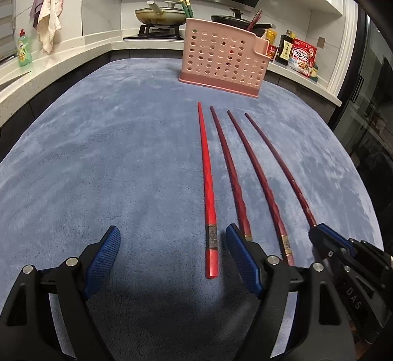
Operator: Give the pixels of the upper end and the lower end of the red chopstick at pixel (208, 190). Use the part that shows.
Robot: (198, 102) and (212, 278)
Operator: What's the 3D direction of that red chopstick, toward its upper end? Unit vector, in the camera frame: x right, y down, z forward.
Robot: x=-0.02, y=-0.78, z=0.62
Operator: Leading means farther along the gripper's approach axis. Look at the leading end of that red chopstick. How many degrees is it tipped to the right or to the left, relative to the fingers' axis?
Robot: 5 degrees right
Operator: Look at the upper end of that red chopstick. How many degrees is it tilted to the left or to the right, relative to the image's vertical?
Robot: 4 degrees left
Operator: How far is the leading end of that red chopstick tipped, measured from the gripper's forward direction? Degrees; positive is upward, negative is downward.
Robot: 36
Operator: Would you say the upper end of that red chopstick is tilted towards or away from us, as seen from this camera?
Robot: away
